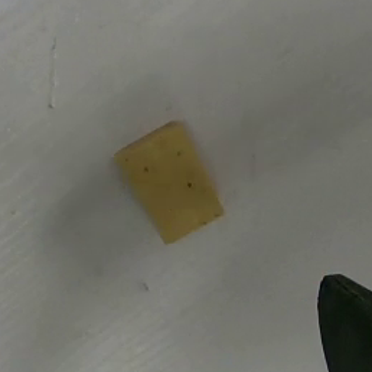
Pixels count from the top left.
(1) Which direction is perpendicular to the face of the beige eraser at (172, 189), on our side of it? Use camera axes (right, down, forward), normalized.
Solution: [0.15, 0.28, -0.95]
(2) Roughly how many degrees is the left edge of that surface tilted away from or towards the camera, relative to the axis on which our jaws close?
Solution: 7 degrees towards
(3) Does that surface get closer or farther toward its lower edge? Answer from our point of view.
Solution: farther
